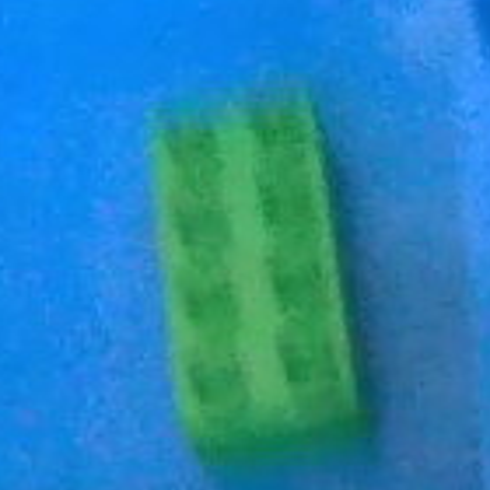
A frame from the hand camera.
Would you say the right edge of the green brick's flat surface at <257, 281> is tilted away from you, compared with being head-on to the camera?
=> no
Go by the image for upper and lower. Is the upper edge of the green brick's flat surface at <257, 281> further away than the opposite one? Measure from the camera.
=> yes
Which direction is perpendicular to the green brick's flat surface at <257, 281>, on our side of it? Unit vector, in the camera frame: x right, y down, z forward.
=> (-0.26, -0.48, -0.84)
